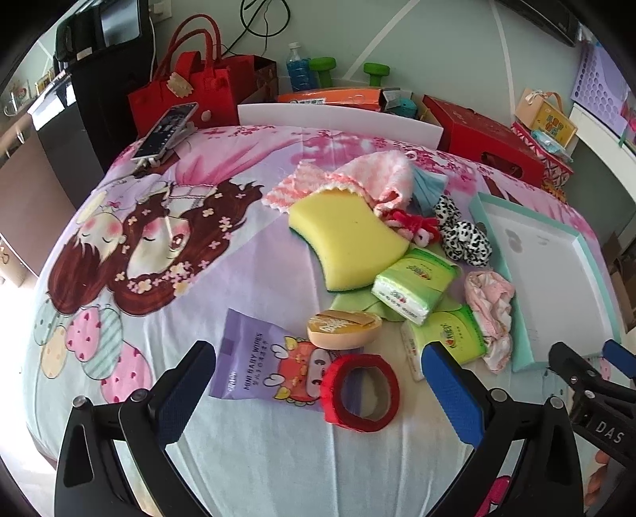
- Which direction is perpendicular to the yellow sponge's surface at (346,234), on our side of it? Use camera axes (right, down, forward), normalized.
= [0.04, -0.60, -0.80]
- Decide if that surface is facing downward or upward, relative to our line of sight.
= up
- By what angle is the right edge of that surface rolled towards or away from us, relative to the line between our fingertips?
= 1 degree away
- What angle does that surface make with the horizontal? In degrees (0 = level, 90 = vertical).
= 1 degree
